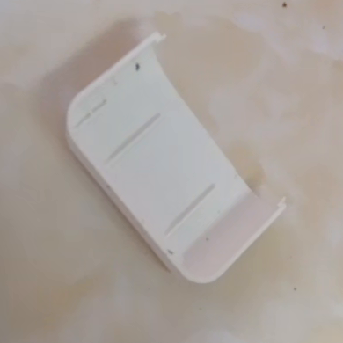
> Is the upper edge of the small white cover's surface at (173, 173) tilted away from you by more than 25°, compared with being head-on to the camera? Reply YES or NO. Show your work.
Normal (right, down, forward): (0.30, -0.22, -0.93)
Result: NO
